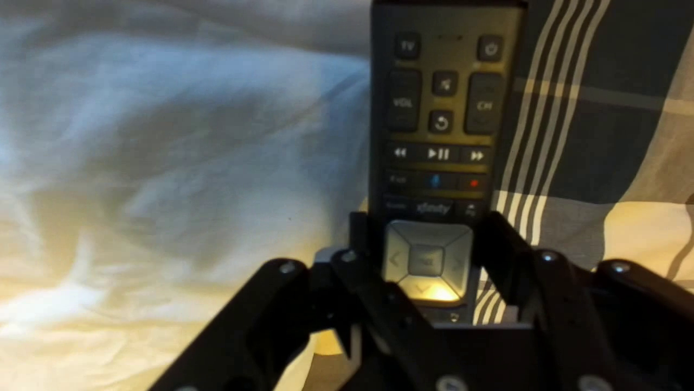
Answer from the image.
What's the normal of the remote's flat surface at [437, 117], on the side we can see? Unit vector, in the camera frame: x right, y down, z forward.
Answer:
[-0.09, 0.37, -0.92]
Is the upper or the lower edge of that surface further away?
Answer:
The lower edge.
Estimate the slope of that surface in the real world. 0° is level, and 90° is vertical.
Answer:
15 degrees.
